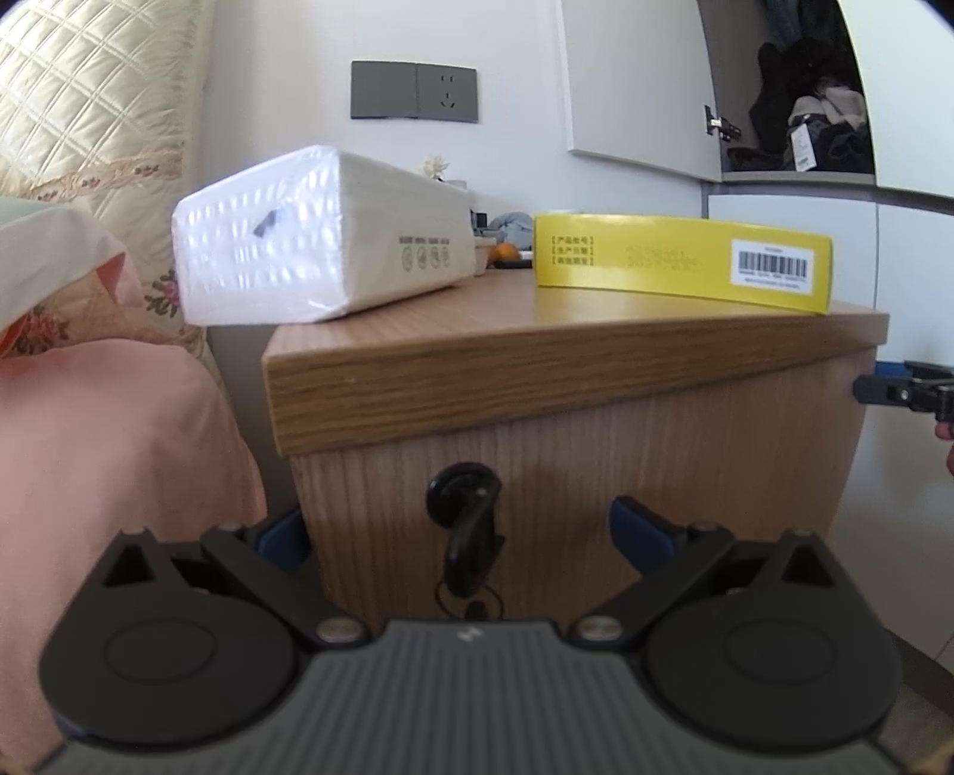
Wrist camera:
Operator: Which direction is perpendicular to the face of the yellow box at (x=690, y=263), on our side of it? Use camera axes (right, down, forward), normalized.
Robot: x=-0.46, y=0.27, z=-0.85
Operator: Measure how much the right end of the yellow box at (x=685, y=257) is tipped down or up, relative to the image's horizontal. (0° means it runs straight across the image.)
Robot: Down by 7 degrees
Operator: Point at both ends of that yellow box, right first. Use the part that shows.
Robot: (x=833, y=281) and (x=533, y=246)
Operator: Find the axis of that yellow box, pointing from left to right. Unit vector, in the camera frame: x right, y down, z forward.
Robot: x=0.89, y=0.14, z=-0.44
